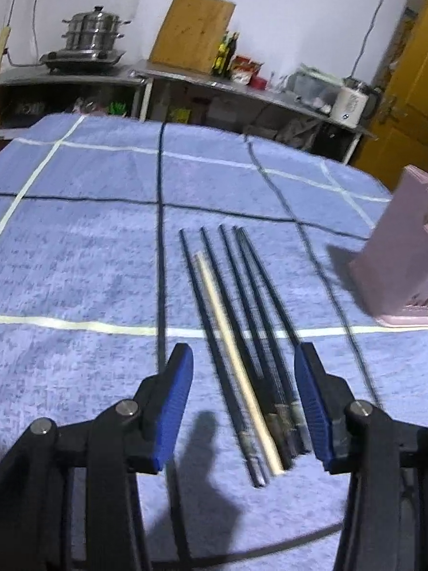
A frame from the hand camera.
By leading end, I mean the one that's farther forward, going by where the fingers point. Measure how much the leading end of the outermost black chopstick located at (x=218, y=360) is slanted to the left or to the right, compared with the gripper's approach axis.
to the left by 21°
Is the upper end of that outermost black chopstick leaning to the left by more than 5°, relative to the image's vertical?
yep
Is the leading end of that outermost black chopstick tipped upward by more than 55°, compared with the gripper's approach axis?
nope
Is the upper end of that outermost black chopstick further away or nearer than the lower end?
further away
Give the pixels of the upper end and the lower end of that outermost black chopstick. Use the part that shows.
(x=180, y=230) and (x=262, y=487)
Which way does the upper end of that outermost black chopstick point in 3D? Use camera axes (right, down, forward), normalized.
[-0.25, -0.74, 0.63]
